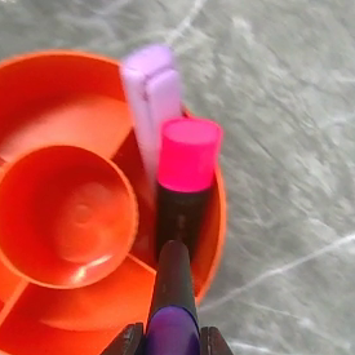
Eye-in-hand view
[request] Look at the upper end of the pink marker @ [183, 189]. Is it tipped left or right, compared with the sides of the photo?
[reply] right
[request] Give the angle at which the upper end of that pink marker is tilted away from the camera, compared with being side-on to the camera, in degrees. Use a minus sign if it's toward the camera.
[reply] -37
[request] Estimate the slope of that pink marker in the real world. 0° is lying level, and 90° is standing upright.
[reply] 36 degrees
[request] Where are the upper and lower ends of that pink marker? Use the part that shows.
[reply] [194, 117] and [172, 258]
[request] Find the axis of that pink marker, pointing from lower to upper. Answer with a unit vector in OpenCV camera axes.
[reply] x=0.12, y=-0.81, z=-0.58
